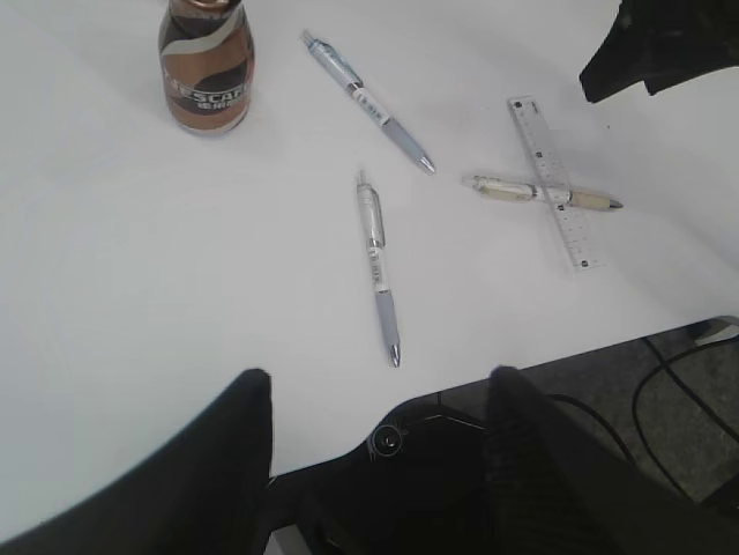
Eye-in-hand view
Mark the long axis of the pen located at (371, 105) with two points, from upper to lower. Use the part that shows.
(305, 30) and (433, 174)
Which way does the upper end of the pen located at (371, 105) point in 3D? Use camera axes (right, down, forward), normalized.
x=-0.67, y=-0.73, z=-0.07
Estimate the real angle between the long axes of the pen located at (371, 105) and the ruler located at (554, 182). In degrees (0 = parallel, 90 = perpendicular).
25°
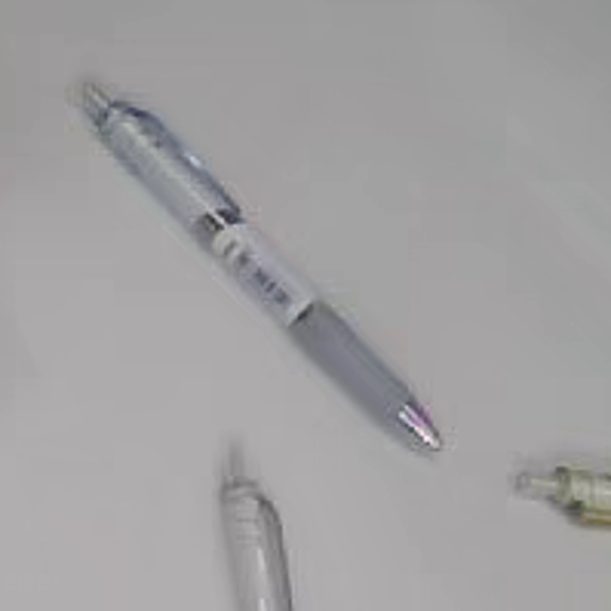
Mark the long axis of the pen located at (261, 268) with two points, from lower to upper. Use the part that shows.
(434, 452) and (86, 81)
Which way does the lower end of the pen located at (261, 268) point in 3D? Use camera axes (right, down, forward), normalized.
x=0.68, y=0.73, z=-0.09
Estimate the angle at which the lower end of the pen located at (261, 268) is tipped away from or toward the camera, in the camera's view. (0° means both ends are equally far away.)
7° toward the camera
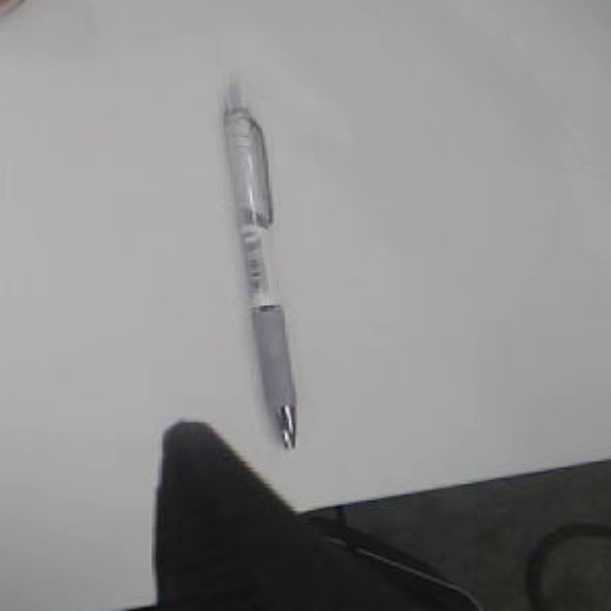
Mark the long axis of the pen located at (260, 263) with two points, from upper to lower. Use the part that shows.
(237, 82) and (286, 448)
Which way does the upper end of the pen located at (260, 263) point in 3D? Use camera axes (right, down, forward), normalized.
x=-0.12, y=-0.99, z=0.11
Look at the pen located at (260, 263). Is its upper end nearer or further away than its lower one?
further away
